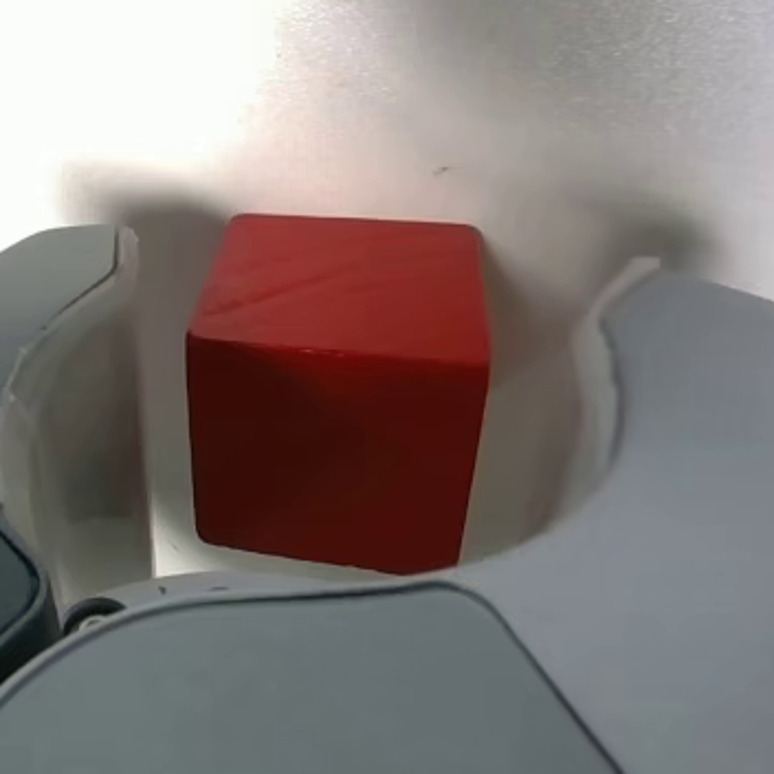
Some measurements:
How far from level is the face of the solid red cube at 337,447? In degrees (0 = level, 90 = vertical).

2 degrees

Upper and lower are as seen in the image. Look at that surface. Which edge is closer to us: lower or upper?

the upper edge

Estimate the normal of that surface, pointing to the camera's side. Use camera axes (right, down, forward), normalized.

x=-0.03, y=0.56, z=-0.83

